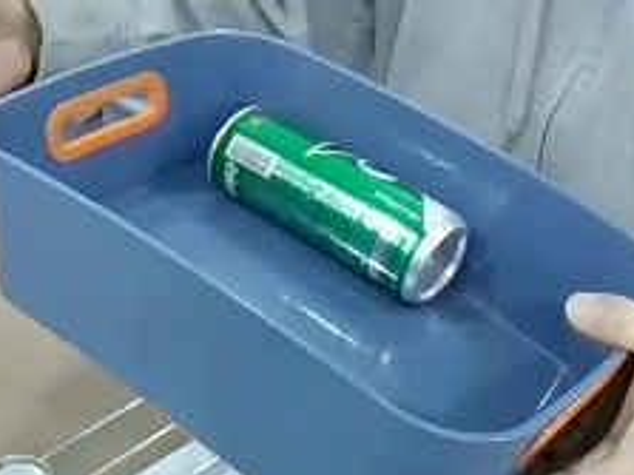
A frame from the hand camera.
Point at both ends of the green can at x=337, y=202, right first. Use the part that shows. x=457, y=270 and x=214, y=139
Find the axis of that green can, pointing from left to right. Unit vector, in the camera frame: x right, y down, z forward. [0.78, 0.44, -0.45]
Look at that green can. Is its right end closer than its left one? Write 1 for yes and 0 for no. 1
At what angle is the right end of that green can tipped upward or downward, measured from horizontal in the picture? 28° down
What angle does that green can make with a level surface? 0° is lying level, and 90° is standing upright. 1°
